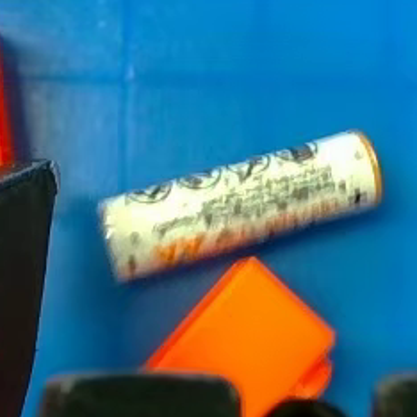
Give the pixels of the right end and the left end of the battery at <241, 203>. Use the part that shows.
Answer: <377, 161> and <106, 246>
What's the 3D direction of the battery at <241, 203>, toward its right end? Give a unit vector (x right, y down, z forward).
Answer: (0.94, -0.29, 0.16)
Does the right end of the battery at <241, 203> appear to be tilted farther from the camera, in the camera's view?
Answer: Yes
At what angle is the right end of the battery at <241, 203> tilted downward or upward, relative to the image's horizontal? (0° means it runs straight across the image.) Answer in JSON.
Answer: {"direction": "up", "degrees": 17}
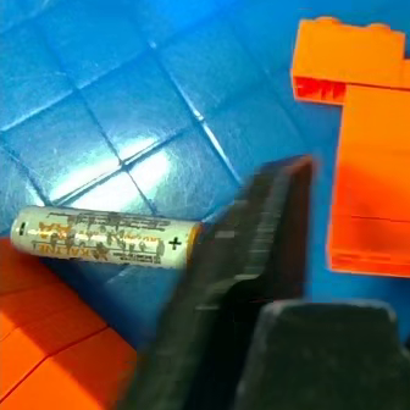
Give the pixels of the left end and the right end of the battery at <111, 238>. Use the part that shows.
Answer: <12, 226> and <197, 248>
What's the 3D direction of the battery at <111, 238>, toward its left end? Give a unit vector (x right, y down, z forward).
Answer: (-0.96, -0.15, 0.22)
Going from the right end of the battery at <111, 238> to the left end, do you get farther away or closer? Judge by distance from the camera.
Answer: Farther away
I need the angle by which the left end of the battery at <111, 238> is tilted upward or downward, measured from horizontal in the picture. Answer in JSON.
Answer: {"direction": "up", "degrees": 7}
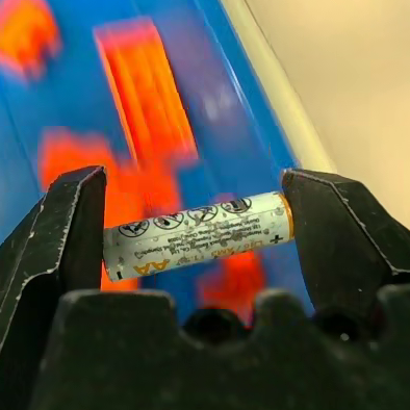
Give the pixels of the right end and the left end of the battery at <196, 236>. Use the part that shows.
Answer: <291, 213> and <103, 259>
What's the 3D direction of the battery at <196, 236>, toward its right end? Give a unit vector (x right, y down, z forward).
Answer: (0.96, -0.24, 0.15)
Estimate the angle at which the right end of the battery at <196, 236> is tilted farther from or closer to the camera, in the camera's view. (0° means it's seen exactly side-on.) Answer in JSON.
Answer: {"direction": "farther", "degrees": 7}
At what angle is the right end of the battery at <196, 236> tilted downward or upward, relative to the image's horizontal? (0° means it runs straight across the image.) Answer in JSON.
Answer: {"direction": "up", "degrees": 14}
